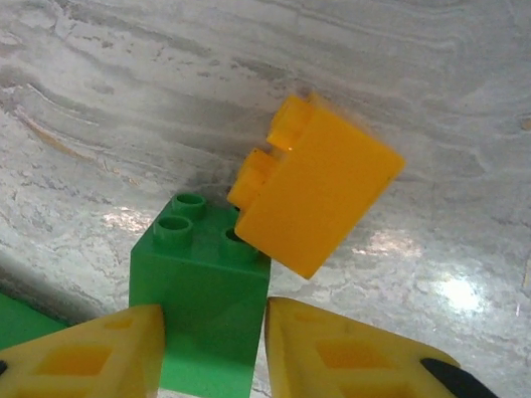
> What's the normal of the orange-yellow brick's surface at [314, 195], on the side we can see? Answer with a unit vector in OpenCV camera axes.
(-0.11, 0.31, -0.94)
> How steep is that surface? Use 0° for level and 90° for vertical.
4°.
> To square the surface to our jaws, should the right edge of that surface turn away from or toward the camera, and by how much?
Turn it 14° away from the camera.
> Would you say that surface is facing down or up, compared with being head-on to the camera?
Down.
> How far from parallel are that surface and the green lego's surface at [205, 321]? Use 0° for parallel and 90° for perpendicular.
6°.
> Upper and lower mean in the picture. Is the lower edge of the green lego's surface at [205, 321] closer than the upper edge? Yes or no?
No.
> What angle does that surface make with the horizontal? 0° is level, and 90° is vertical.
2°.
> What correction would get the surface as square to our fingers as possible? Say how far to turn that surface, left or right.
Turn it 9° right.
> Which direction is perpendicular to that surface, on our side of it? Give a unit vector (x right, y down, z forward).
(-0.03, 0.38, -0.93)
